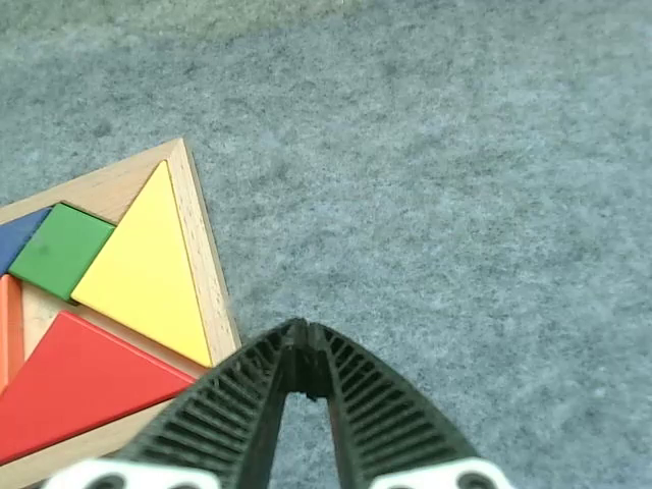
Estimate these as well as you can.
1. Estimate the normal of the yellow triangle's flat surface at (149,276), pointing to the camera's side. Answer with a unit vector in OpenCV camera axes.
x=-0.17, y=-0.41, z=-0.90
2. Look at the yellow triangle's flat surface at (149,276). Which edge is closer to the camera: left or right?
the right edge
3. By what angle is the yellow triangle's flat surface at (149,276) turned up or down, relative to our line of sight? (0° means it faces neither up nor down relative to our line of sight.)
24° up
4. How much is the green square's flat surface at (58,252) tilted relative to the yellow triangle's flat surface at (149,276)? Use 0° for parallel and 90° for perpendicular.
2°
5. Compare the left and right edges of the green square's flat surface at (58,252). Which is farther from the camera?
the left edge
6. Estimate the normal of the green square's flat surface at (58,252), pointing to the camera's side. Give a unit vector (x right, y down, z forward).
x=-0.20, y=-0.41, z=-0.89
